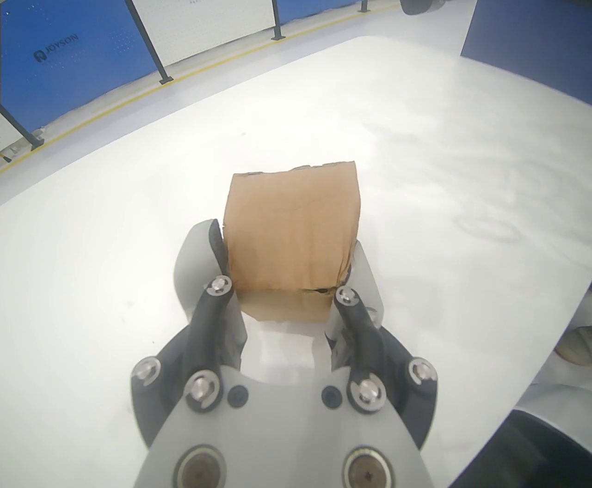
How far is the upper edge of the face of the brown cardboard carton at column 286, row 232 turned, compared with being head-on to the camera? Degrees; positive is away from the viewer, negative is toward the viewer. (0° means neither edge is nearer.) 29
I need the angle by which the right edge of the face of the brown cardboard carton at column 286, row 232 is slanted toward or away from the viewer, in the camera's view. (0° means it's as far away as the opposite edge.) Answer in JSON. {"direction": "toward", "degrees": 10}
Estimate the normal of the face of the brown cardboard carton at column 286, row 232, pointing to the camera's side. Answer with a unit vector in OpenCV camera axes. x=-0.12, y=-0.43, z=-0.90
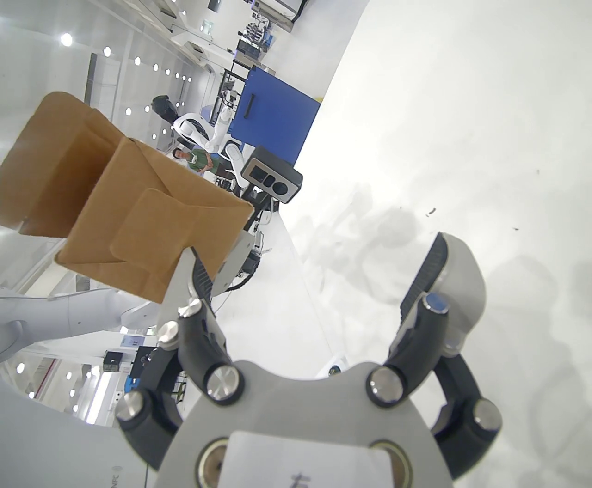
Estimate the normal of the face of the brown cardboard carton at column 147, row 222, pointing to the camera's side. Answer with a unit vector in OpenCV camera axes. x=0.37, y=0.19, z=-0.91
